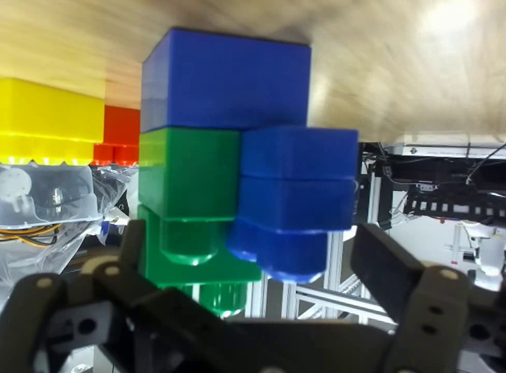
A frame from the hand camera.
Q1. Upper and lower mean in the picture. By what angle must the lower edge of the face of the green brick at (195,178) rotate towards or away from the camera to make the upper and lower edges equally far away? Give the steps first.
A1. Normal (right, down, forward): x=0.43, y=0.04, z=-0.90
Result: turn it towards the camera by 1°

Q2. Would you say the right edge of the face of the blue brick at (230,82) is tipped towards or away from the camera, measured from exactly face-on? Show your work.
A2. Normal (right, down, forward): x=0.44, y=0.06, z=-0.90
Result: away

